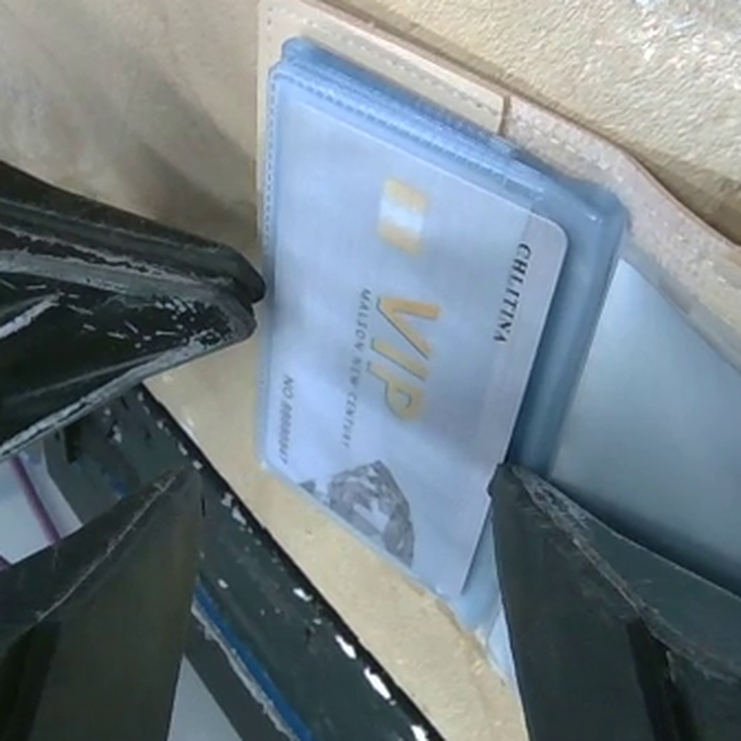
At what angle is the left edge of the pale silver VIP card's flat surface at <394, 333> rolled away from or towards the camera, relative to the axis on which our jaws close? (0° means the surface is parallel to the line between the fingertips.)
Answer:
45° away
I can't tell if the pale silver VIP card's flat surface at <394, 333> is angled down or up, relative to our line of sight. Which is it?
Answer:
down
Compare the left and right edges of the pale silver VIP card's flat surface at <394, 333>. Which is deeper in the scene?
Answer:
left
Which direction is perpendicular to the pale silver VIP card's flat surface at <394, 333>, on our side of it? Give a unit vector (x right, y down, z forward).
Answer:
(-0.69, 0.40, -0.61)
